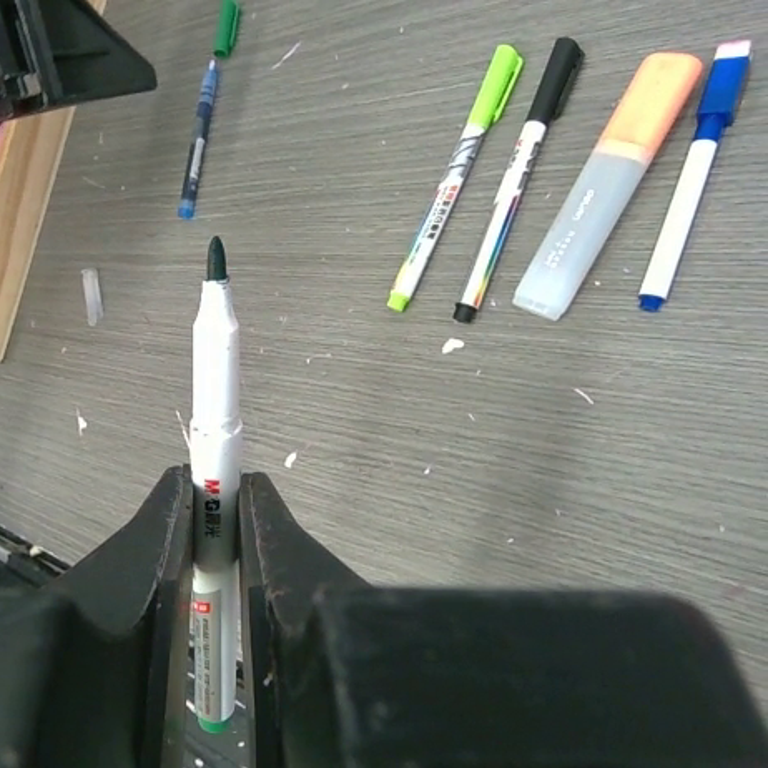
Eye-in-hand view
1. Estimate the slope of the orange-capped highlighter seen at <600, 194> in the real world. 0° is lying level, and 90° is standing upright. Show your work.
Ends: lower <535, 313>; upper <680, 52>
Axis, upper to lower (right, down, forward): (-0.45, 0.89, 0.05)
Up: (-0.43, -0.22, -0.88)
Result: 3 deg
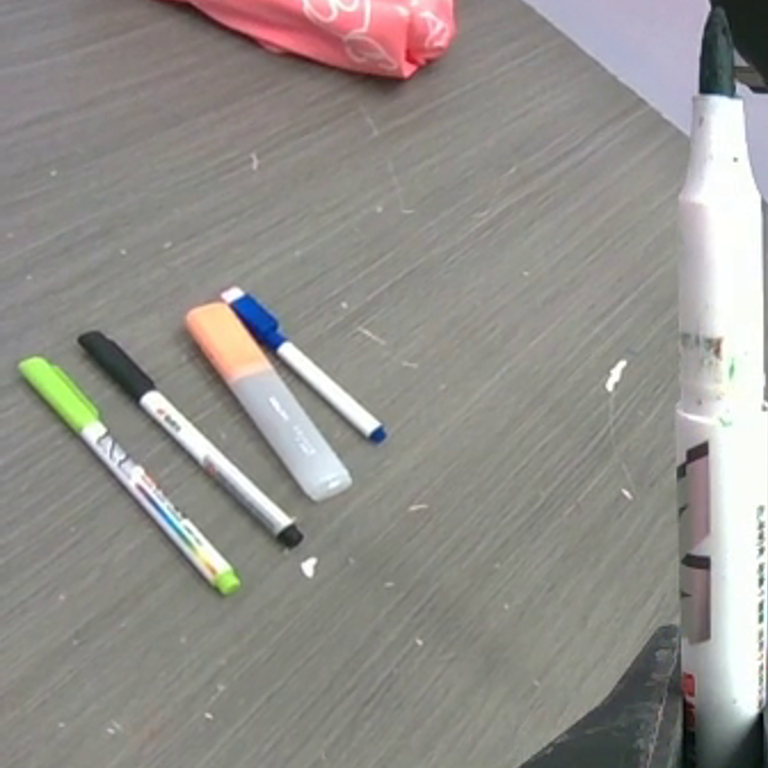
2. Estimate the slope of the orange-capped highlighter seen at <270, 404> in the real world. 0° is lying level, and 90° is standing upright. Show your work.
Ends: upper <201, 305>; lower <334, 495>
Axis, lower to upper (right, down, forward): (-0.51, -0.76, 0.40)
Up: (0.18, -0.61, -0.78)
Result: 4 deg
